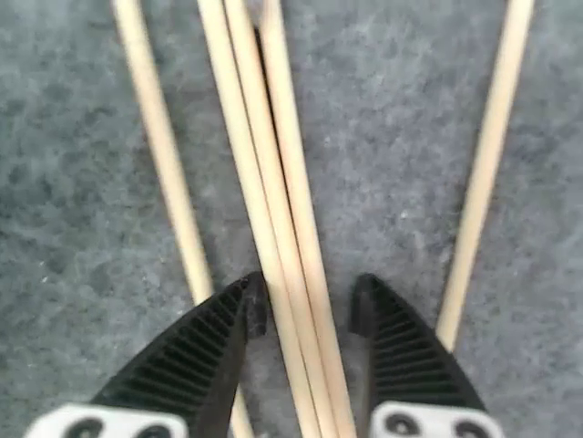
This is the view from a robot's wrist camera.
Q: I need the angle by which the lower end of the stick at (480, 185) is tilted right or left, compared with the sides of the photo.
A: 13° left
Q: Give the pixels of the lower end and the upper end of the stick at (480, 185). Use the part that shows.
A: (443, 348) and (522, 0)
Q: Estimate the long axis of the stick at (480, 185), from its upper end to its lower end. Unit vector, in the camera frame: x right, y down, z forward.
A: [-0.12, 0.96, 0.24]
